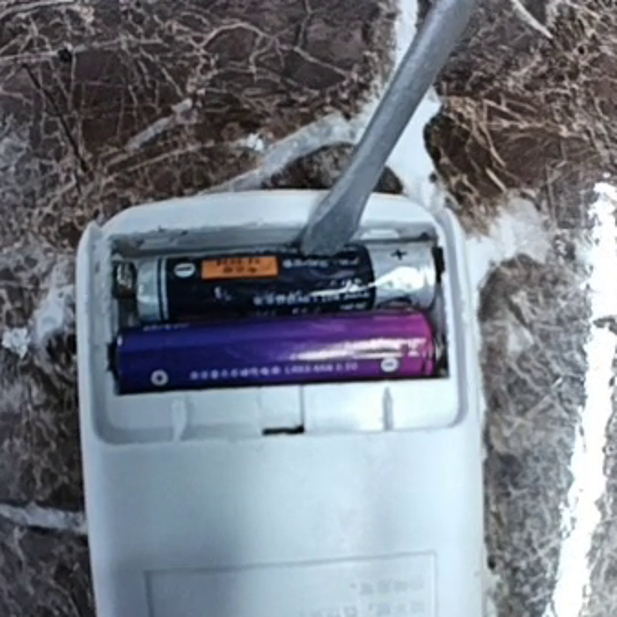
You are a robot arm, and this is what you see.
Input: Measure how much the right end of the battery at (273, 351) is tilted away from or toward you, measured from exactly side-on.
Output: away by 2 degrees
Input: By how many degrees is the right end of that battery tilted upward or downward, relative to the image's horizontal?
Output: up by 3 degrees
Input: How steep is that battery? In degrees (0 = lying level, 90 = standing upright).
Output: 11 degrees
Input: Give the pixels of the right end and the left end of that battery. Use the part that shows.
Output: (434, 343) and (112, 362)
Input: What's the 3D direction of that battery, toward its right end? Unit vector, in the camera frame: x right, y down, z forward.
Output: (0.99, -0.05, 0.10)
